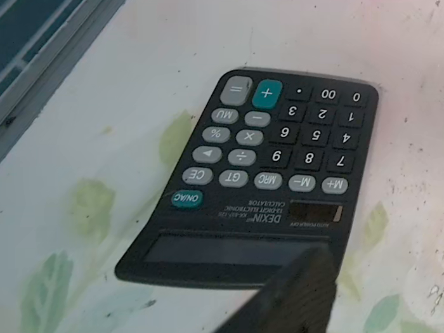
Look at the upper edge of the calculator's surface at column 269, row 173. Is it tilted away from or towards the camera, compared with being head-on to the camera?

away

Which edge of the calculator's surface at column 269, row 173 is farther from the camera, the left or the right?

left

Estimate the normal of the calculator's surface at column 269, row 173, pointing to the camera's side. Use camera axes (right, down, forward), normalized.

x=-0.23, y=-0.41, z=-0.88

